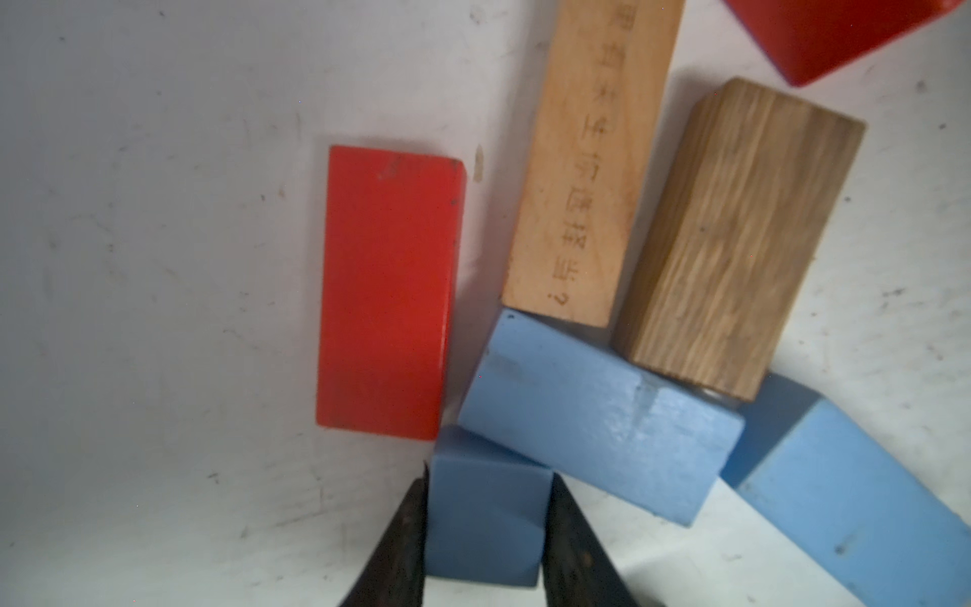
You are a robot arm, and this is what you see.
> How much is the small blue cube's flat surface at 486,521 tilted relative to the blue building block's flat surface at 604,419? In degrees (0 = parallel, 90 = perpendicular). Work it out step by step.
Normal (right, down, forward): x=0.00, y=0.14, z=-0.99
Other normal: x=-0.05, y=0.18, z=-0.98
Result: 4°.
